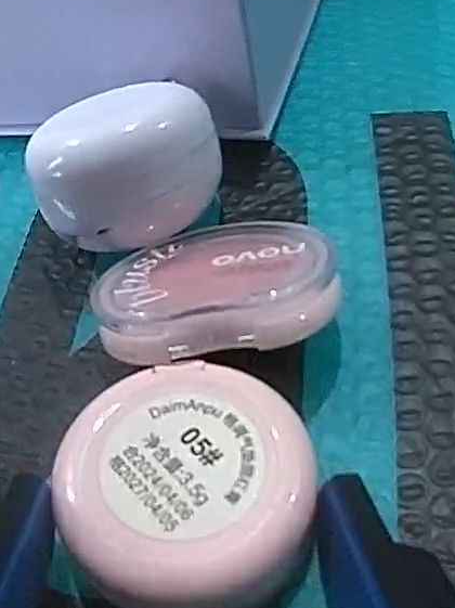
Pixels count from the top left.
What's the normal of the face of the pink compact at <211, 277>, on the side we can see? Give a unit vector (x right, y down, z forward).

[-0.26, -0.79, -0.56]

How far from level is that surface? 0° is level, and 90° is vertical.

16°.

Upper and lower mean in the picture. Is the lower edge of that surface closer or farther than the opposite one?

Closer.

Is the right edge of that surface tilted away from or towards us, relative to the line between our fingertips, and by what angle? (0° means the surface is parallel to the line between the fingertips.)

17° towards.

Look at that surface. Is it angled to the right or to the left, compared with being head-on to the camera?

Left.

